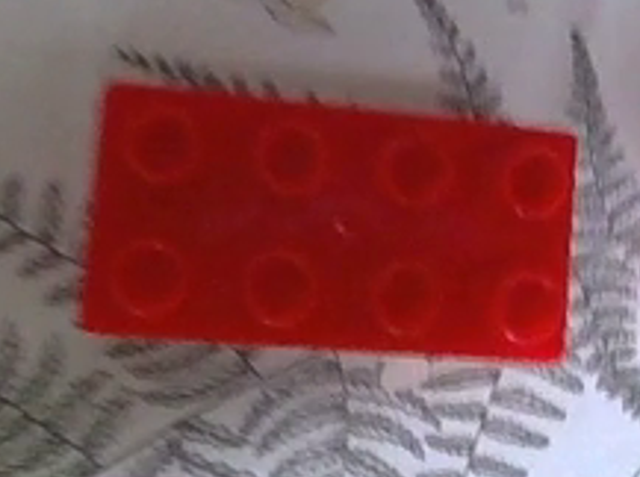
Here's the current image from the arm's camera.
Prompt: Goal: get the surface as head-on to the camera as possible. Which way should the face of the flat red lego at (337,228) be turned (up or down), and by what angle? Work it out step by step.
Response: Normal (right, down, forward): [0.21, -0.02, -0.98]
Result: turn it down by 2°

